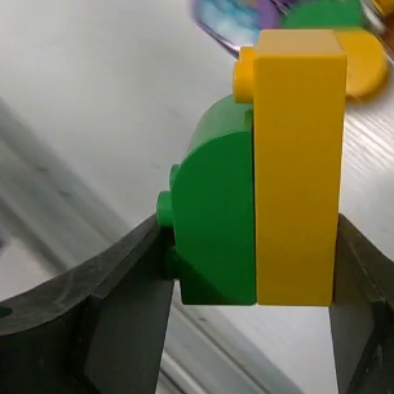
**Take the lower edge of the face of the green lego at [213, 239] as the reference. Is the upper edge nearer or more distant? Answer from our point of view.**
nearer

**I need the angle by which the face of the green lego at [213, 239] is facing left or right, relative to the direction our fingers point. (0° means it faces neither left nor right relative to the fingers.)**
5 degrees left

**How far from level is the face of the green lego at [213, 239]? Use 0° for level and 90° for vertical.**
27 degrees

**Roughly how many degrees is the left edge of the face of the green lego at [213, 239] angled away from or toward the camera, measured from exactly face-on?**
12 degrees away from the camera

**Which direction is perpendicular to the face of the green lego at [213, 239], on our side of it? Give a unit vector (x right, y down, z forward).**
[-0.21, 0.39, -0.90]

